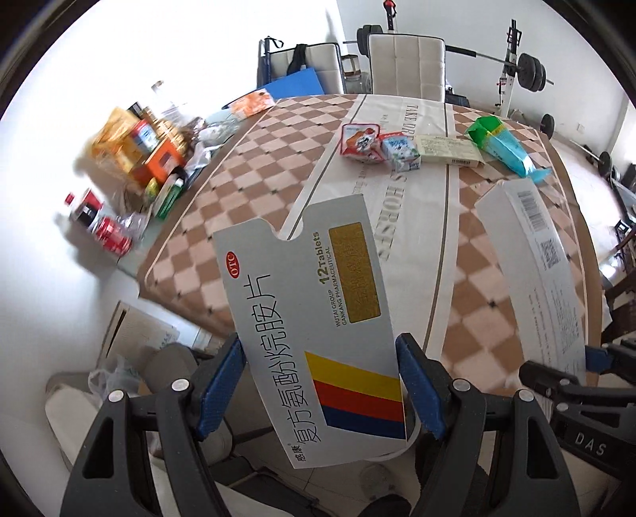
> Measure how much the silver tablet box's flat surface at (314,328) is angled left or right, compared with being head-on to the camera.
3° left
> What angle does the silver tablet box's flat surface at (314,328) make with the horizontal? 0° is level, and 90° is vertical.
32°
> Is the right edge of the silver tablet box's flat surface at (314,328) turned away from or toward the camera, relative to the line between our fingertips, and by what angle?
2° toward the camera
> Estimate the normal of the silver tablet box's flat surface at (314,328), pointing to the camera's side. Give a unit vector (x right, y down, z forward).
x=-0.03, y=0.01, z=-1.00
